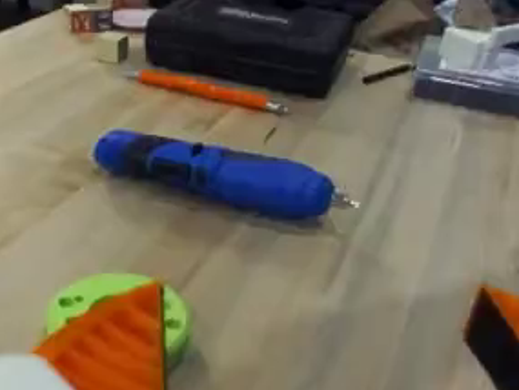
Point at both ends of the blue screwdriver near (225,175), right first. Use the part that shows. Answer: (358,205) and (95,145)
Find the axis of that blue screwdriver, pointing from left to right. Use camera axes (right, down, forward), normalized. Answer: x=0.95, y=0.23, z=-0.20
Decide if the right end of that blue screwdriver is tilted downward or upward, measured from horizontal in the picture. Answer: down
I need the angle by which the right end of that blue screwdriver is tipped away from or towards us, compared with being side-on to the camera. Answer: towards by 15 degrees
